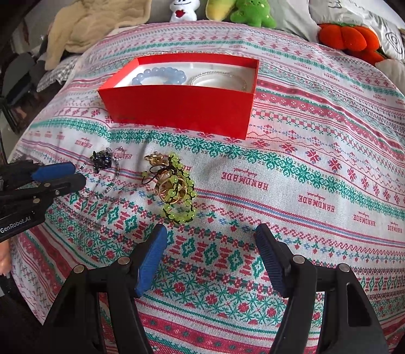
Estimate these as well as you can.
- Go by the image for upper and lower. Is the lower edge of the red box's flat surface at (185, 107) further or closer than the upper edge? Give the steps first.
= Normal (right, down, forward): x=-0.29, y=0.85, z=-0.44
Result: further
